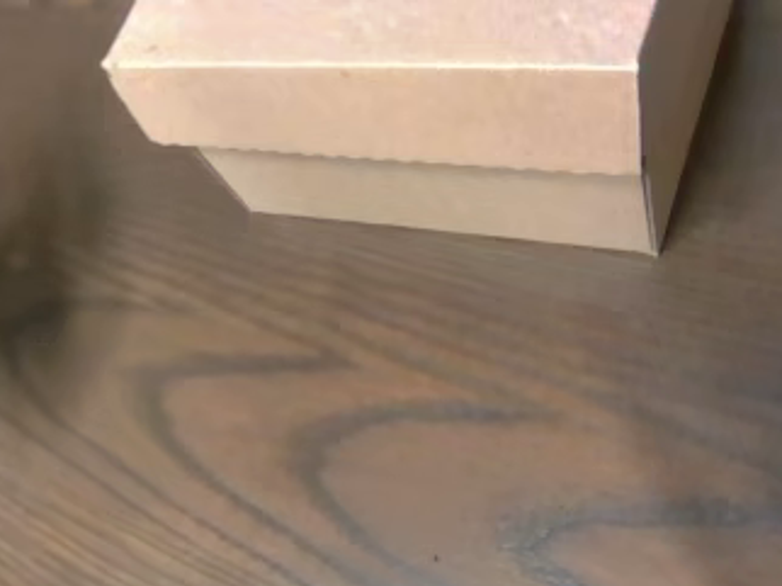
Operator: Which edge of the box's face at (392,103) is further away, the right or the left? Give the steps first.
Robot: Normal (right, down, forward): x=-0.39, y=0.77, z=-0.51
Result: left
